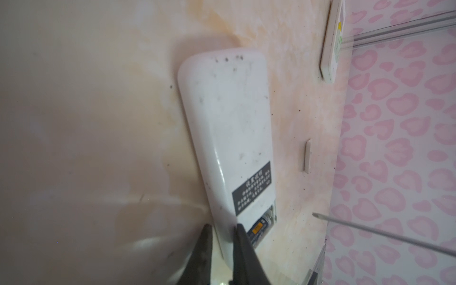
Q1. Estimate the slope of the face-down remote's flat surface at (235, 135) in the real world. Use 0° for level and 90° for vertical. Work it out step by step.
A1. Normal (right, down, forward): [0.70, 0.14, -0.70]
Up: [0.77, 0.11, -0.63]
Result: 6°

